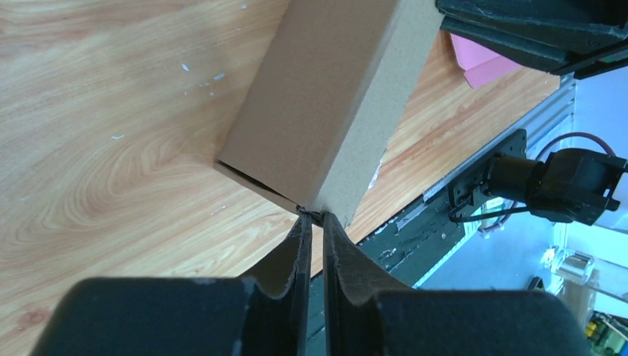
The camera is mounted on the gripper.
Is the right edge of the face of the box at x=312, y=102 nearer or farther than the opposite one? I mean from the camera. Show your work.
Normal (right, down, forward): (-0.68, -0.33, -0.66)
Result: nearer
